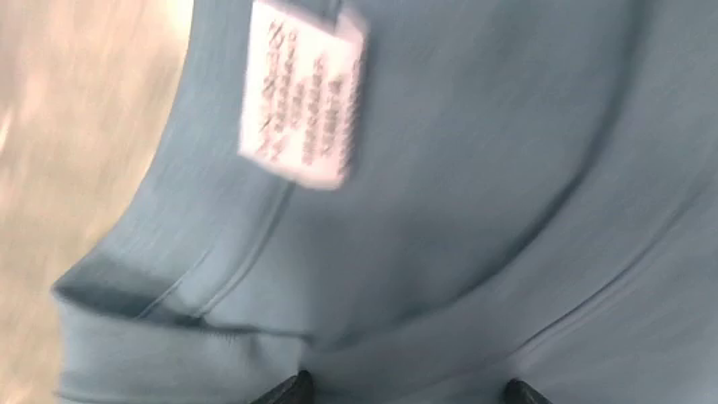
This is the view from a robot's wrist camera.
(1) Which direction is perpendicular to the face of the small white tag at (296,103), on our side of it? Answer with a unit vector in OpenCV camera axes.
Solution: [-0.17, 0.44, -0.88]
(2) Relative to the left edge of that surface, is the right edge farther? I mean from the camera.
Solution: No.
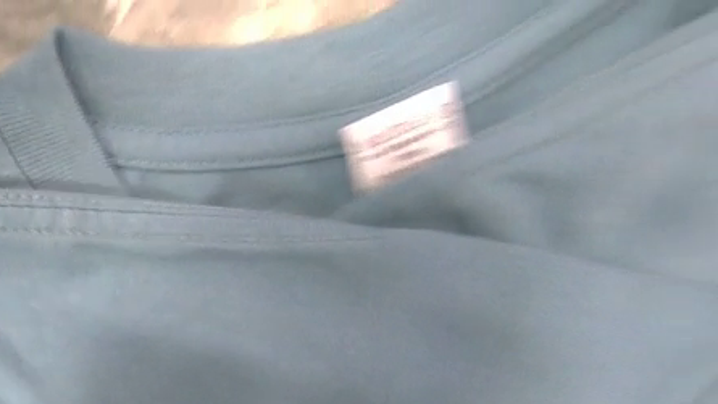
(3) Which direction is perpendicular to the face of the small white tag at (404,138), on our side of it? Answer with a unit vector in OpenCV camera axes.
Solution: [0.21, 0.01, -0.98]
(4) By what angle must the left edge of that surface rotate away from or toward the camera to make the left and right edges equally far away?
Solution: Turn it away from the camera by 16°.
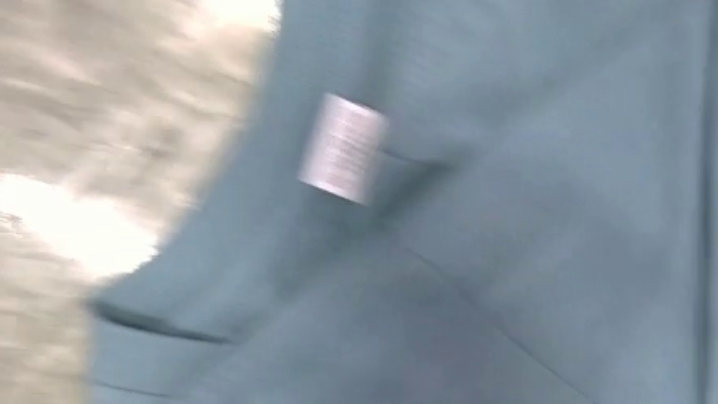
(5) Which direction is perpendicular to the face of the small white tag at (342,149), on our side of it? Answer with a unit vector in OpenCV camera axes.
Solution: [0.07, 0.12, -0.99]
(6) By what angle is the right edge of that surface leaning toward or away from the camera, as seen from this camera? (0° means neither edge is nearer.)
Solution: Away by 3°.
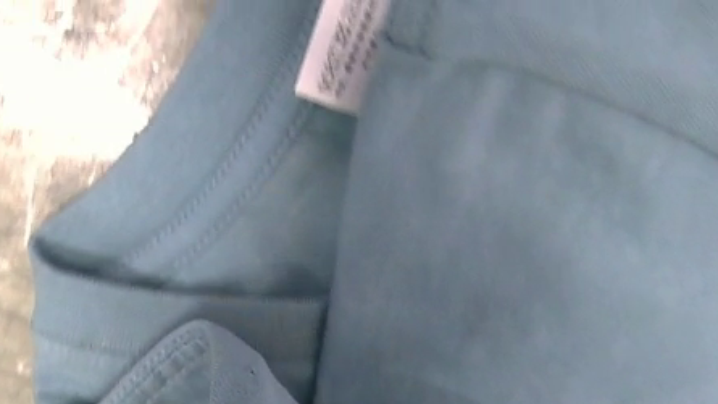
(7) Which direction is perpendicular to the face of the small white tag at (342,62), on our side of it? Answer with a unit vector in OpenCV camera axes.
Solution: [0.16, 0.32, -0.94]
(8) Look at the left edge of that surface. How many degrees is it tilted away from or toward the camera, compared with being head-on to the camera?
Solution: Toward by 8°.
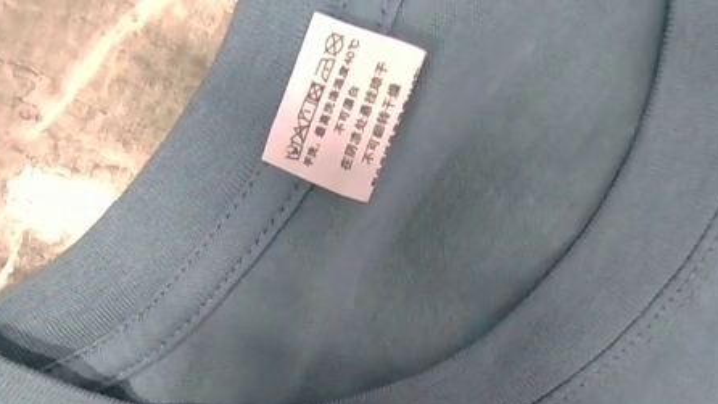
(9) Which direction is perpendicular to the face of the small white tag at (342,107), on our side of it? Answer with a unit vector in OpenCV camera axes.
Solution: [0.04, 0.15, -0.99]
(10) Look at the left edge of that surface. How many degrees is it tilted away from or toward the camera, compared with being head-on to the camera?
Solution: Toward by 1°.
